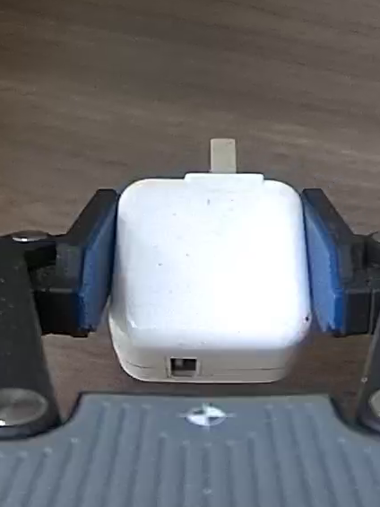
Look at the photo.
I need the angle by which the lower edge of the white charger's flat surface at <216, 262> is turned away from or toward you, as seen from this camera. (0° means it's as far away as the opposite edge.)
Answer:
Toward by 22 degrees.
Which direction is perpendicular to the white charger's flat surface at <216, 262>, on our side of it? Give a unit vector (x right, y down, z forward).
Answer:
(-0.02, -0.38, -0.92)
